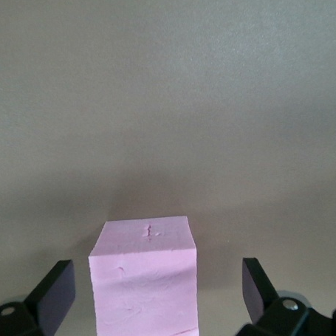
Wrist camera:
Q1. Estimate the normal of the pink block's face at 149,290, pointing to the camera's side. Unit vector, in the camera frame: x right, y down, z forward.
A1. [0.00, 0.15, -0.99]

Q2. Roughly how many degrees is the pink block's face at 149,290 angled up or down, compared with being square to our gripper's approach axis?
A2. 0 degrees

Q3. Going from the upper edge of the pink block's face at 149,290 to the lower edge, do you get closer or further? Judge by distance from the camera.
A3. further

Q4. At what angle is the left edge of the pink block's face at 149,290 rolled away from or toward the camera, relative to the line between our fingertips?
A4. toward the camera by 1 degree

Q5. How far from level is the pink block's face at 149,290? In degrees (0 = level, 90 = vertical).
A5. 2 degrees

